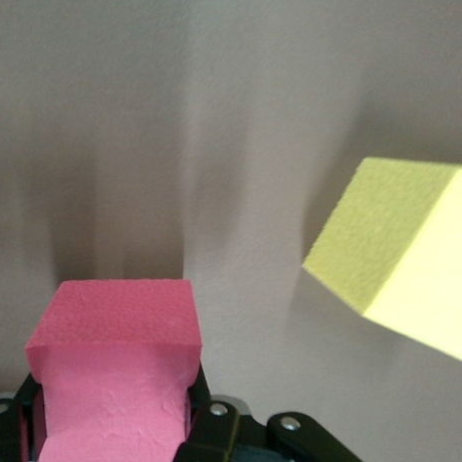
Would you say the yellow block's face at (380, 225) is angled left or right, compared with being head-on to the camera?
Left.
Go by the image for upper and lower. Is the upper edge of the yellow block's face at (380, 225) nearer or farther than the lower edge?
Farther.
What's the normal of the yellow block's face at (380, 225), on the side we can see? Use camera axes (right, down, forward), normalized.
(-0.87, -0.40, -0.28)
